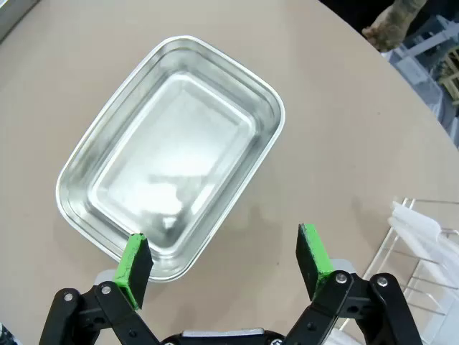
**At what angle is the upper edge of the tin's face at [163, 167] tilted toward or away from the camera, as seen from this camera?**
8 deg away

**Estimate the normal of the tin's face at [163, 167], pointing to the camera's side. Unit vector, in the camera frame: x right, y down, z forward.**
(0.17, -0.12, -0.98)

